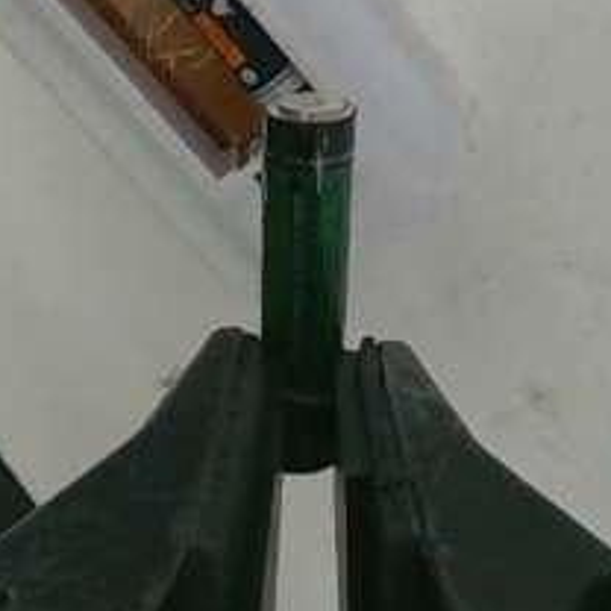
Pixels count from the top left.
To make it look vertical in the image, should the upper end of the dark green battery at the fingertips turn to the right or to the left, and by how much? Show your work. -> Ends: upper 307,92; lower 300,471
Result: Turn it 1° to the left
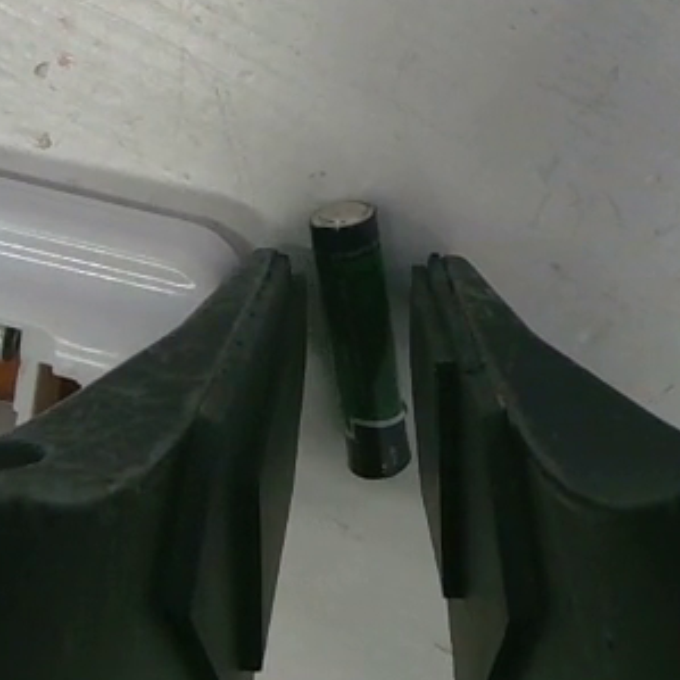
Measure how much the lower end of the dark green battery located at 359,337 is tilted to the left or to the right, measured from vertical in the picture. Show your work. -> Ends: lower 380,478; upper 339,201
Result: 8° to the right
